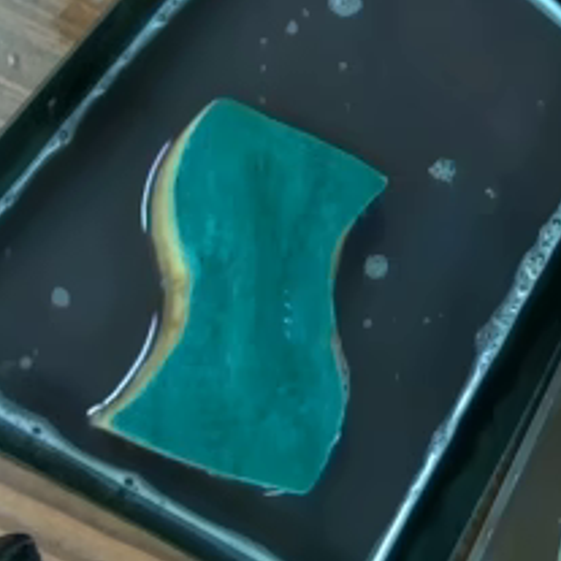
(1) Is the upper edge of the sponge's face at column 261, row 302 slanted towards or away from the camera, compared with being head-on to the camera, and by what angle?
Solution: away by 5 degrees
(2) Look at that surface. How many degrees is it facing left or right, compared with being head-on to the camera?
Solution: right by 16 degrees
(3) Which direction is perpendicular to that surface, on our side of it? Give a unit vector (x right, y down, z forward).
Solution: x=0.30, y=-0.10, z=-0.95
